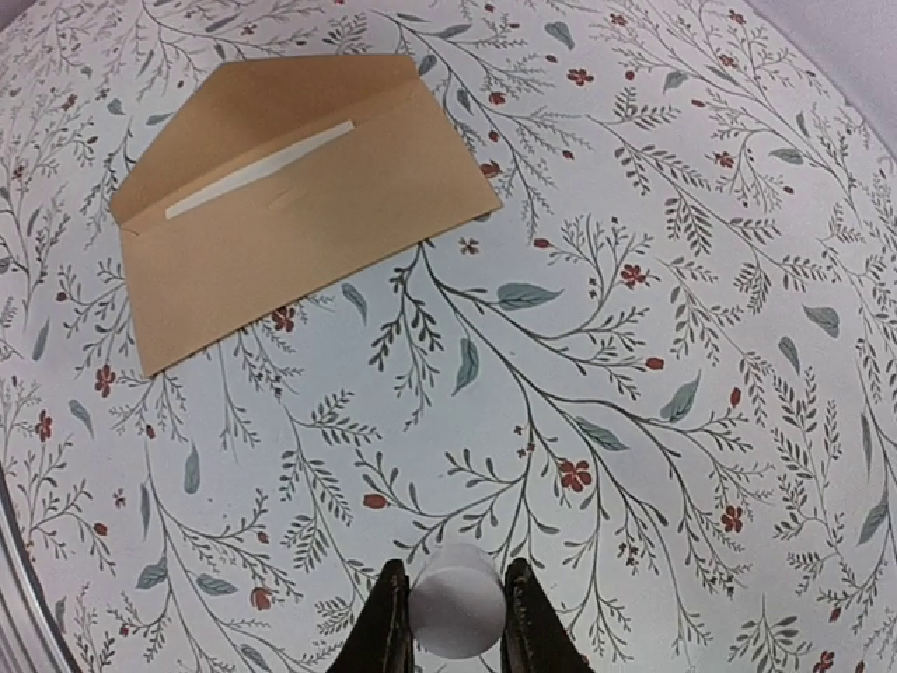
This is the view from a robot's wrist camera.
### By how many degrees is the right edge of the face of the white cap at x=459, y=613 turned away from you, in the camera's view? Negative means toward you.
-2

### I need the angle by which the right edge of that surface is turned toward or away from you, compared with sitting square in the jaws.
2 degrees toward me

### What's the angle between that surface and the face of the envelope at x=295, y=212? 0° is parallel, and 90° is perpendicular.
12 degrees

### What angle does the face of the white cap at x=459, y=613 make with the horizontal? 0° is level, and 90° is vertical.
12 degrees

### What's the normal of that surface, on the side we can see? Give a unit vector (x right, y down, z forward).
[-0.05, -0.05, -1.00]

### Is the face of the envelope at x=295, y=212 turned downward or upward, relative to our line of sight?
upward

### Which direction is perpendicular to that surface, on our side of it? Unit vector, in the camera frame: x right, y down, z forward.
[-0.03, -0.25, -0.97]

